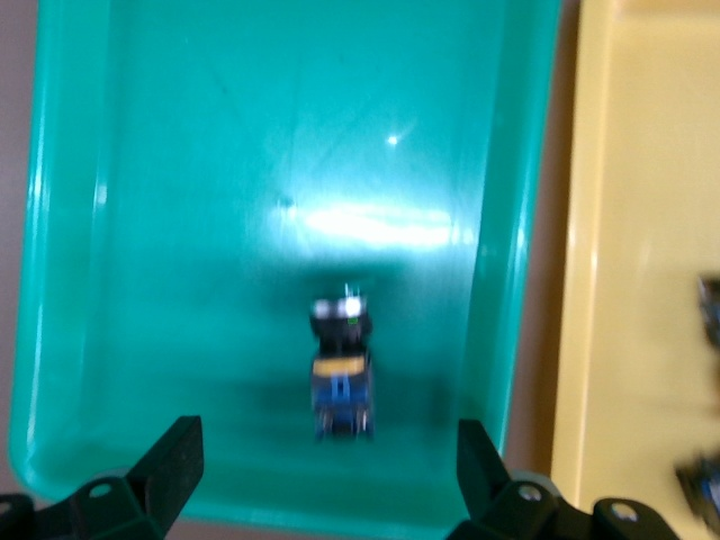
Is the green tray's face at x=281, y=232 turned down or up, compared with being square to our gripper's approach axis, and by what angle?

Up by 5 degrees

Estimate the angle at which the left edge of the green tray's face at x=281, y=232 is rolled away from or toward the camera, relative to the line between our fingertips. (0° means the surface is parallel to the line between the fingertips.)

Away from the camera by 2 degrees

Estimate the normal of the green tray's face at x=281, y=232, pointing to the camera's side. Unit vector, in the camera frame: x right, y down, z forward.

(-0.03, 0.03, -1.00)

